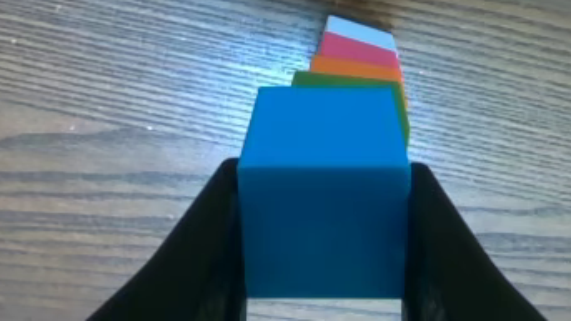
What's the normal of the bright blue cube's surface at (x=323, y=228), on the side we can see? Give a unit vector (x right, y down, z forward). (-0.07, 0.44, -0.89)
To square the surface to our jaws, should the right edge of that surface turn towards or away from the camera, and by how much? Turn it 4° towards the camera
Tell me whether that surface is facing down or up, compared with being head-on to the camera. Down
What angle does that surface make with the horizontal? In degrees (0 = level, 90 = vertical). 2°
